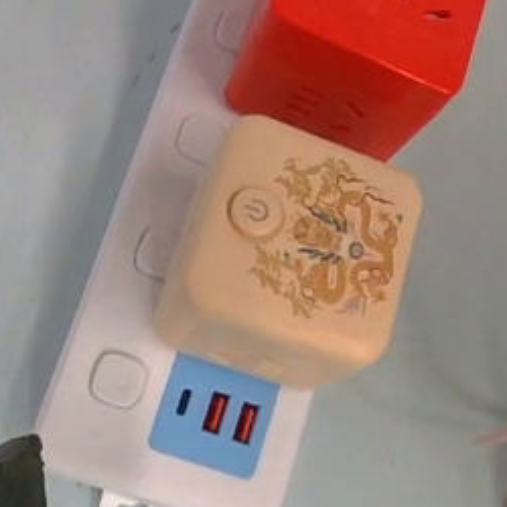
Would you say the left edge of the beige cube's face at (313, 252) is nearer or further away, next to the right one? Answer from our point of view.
nearer
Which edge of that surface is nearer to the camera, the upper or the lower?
lower
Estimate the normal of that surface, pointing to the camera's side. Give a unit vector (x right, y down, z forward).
[0.22, -0.27, -0.94]
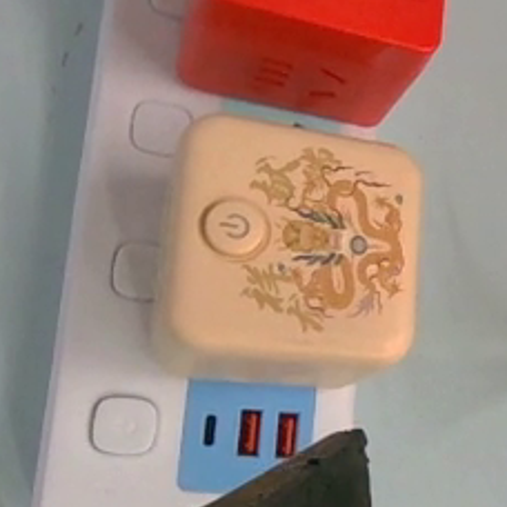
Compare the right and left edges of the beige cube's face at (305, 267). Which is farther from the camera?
right
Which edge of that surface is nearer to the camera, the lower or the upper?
lower
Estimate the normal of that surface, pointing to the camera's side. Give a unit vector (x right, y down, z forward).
[0.13, -0.22, -0.97]
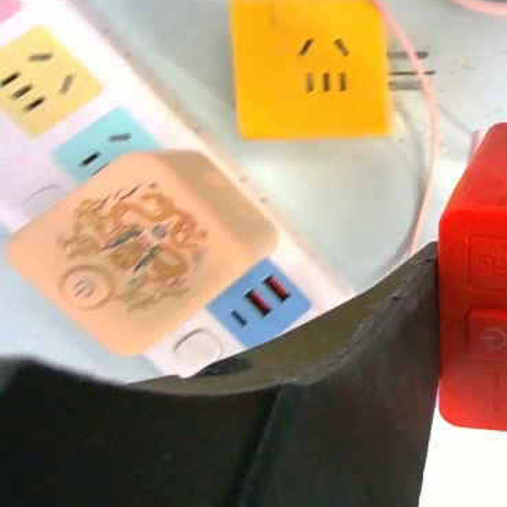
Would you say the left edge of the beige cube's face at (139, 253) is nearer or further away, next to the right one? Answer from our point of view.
further away
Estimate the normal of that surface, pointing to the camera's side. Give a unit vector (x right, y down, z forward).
[-0.21, 0.15, -0.97]
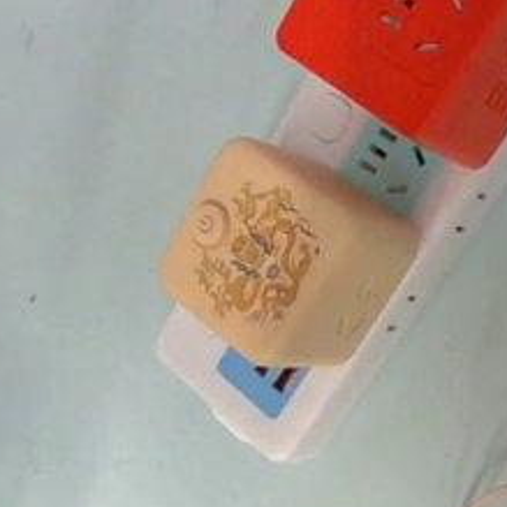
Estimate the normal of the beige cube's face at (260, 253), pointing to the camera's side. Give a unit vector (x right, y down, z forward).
[-0.50, -0.10, -0.86]
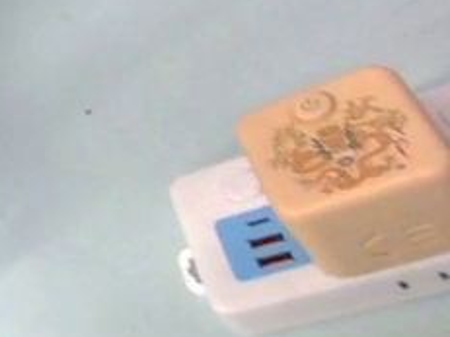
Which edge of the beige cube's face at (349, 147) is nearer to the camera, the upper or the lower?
lower
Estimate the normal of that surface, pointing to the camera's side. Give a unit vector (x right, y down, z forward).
[-0.31, -0.47, -0.82]
